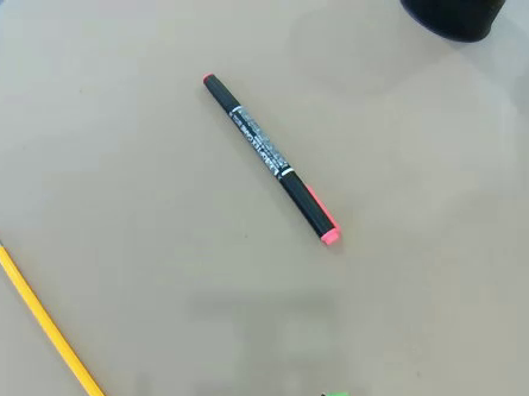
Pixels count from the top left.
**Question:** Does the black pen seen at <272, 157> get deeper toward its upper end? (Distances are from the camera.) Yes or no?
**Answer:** Yes.

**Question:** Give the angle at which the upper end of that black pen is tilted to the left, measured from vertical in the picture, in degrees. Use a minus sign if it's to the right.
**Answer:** 39

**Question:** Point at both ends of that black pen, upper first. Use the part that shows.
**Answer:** <205, 77> and <335, 241>

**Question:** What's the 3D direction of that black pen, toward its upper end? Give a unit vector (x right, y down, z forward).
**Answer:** x=-0.57, y=-0.78, z=0.26

